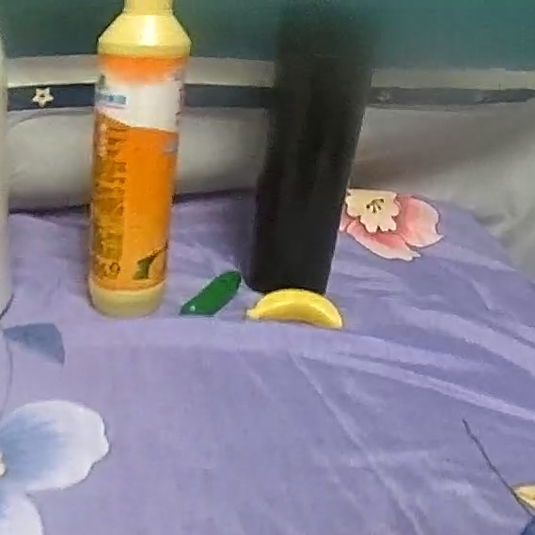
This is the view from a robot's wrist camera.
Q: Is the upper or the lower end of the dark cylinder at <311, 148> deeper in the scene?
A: The lower end
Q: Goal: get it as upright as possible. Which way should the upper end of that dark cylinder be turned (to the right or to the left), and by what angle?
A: Turn it 2 degrees to the right
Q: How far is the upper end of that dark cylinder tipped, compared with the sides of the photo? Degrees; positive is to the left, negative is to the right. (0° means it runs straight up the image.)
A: -9
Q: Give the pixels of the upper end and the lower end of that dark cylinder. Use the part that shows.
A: <333, 2> and <288, 296>
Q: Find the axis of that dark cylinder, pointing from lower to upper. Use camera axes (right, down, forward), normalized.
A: x=0.12, y=-0.91, z=-0.40
